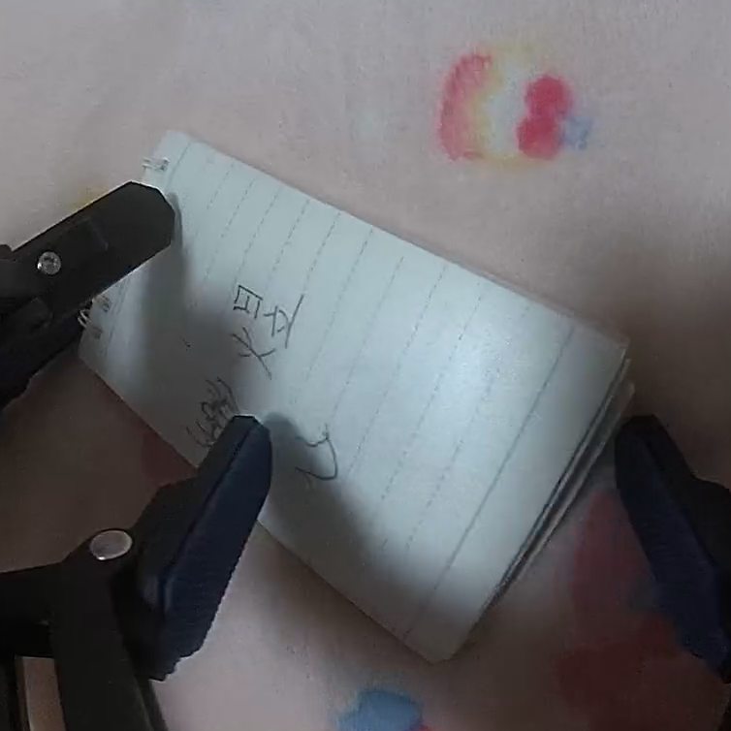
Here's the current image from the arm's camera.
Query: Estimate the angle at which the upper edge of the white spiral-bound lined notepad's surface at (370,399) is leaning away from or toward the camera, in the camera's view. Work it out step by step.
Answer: Normal (right, down, forward): x=-0.46, y=0.03, z=-0.89
Result: 5° toward
